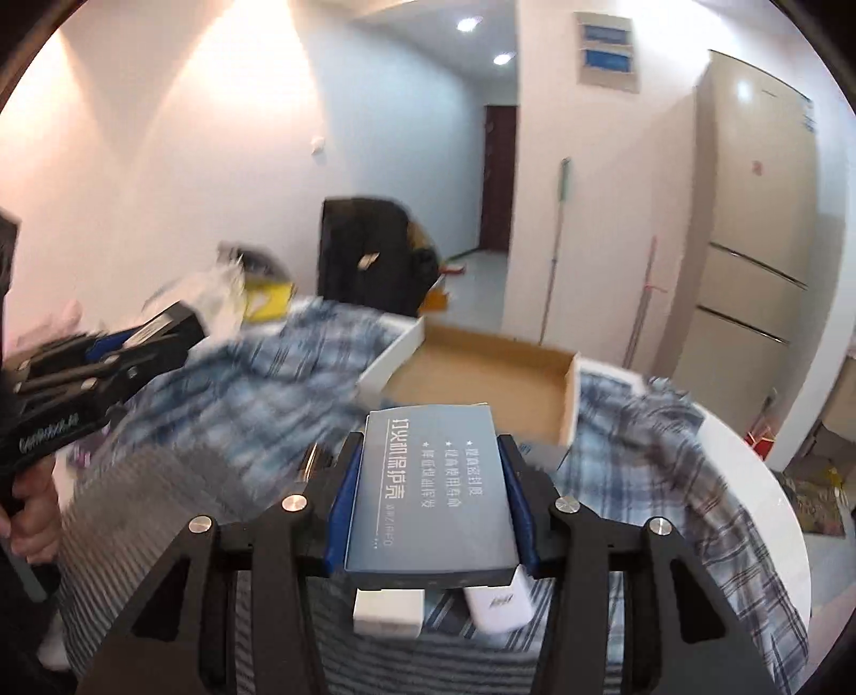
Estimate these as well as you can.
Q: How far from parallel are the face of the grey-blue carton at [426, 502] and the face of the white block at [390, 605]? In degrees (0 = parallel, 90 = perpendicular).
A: 25°
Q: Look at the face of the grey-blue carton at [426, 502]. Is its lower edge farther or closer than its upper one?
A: closer
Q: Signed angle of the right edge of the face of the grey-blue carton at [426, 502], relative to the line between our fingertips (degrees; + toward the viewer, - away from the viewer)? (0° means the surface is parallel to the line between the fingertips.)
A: 4
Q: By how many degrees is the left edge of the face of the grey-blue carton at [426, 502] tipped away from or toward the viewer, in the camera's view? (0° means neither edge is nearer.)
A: 4° away
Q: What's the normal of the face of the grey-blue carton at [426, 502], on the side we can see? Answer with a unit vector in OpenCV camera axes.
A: (-0.06, -0.83, -0.56)
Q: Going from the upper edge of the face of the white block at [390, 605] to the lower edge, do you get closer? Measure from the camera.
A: yep
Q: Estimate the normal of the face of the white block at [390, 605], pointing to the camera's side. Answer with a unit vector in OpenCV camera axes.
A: (0.08, -0.98, -0.17)
